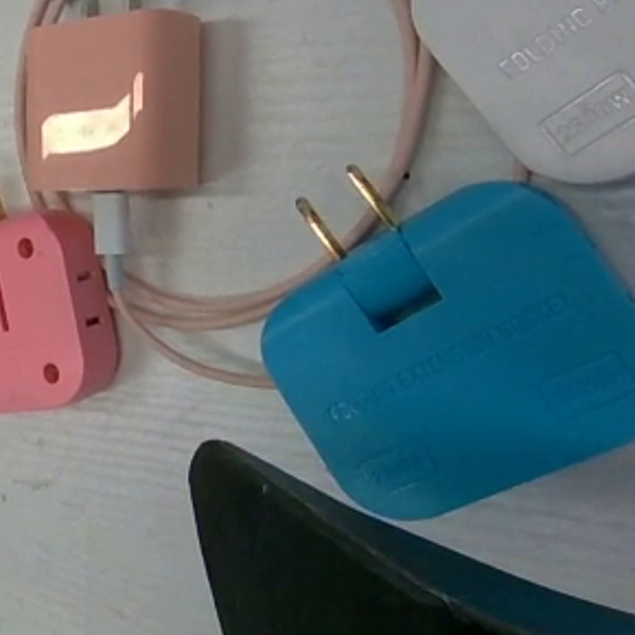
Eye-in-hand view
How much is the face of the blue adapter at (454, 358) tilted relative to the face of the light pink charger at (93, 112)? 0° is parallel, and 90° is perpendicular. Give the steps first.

Normal (right, down, forward): (-0.25, 0.16, -0.95)
Other normal: (-0.34, 0.14, -0.93)
Result: 5 degrees

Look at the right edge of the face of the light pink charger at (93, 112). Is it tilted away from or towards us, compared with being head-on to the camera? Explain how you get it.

Normal (right, down, forward): (-0.34, 0.14, -0.93)
Result: towards

